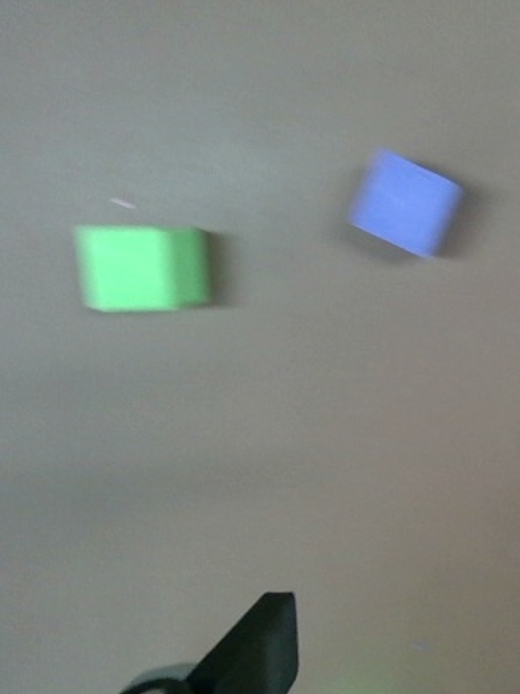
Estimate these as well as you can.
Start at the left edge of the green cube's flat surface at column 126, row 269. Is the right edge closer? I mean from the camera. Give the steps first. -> Normal (right, down, forward): (-0.33, 0.19, -0.93)
Result: Yes
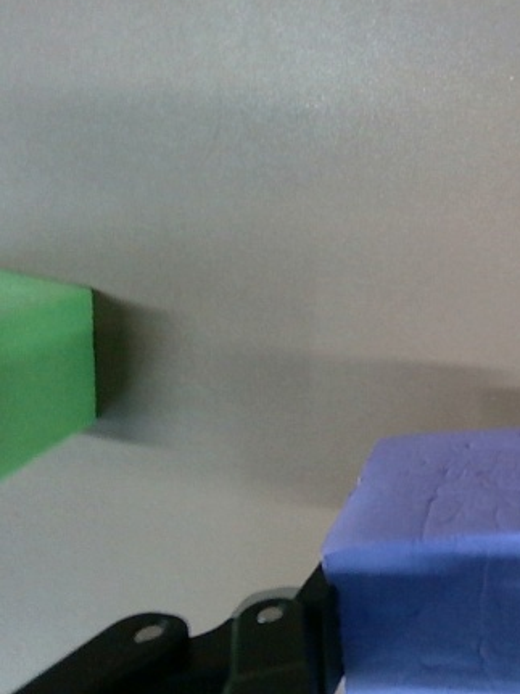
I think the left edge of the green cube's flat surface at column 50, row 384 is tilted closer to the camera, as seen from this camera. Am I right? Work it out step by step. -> Normal (right, down, forward): (0.92, 0.16, -0.37)
Result: Yes
